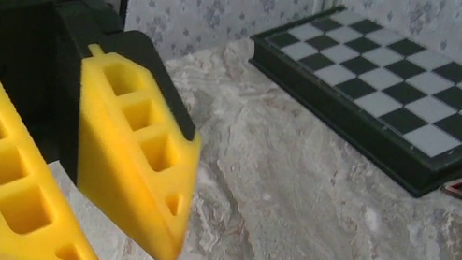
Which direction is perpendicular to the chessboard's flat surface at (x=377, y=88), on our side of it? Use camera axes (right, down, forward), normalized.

x=0.00, y=-0.78, z=-0.62

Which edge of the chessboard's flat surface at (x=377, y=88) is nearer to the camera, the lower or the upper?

lower

